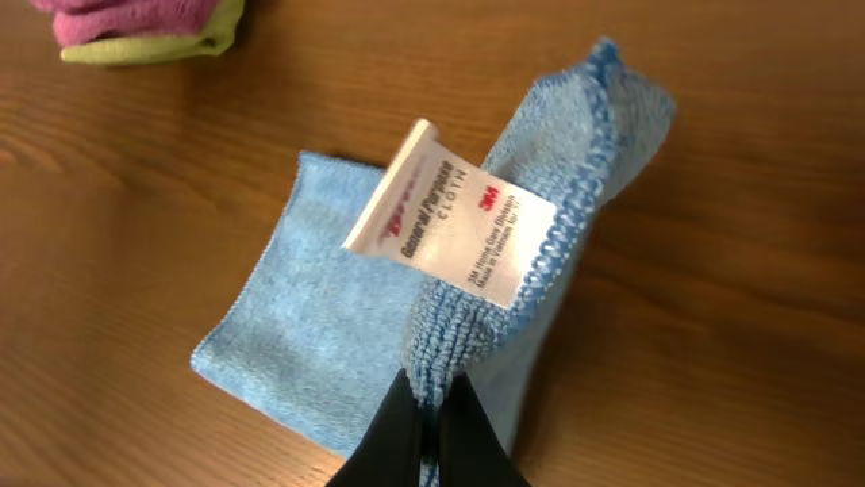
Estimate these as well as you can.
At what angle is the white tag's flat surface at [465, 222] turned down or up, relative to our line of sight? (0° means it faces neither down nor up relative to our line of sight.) up by 3 deg
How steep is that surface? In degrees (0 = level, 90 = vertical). 24 deg
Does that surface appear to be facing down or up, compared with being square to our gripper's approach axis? up
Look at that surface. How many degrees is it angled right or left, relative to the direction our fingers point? right by 1 deg
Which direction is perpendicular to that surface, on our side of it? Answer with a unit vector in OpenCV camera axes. [0.01, 0.00, -1.00]
